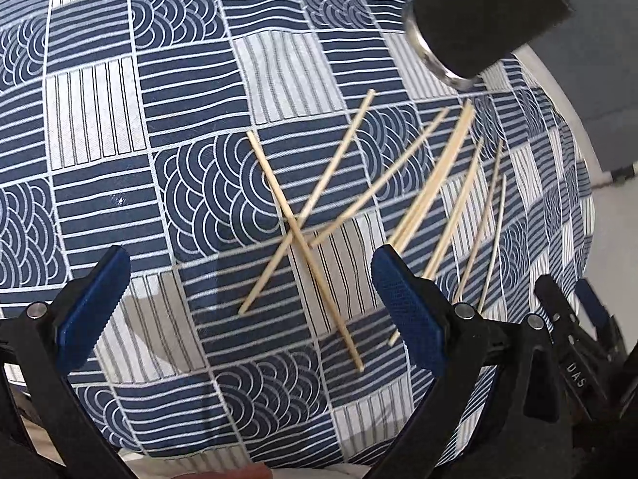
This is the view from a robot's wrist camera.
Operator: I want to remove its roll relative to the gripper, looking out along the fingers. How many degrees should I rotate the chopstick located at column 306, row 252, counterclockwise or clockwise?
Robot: turn it 28 degrees clockwise
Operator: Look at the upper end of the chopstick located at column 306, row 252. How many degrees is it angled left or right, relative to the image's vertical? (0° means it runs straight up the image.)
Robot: 25 degrees left
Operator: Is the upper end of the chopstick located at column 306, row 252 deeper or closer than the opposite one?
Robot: closer
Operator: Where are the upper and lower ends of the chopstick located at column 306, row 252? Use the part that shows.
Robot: column 248, row 131 and column 362, row 372
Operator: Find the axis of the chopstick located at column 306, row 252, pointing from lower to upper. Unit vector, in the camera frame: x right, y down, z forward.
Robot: (-0.42, -0.88, -0.22)
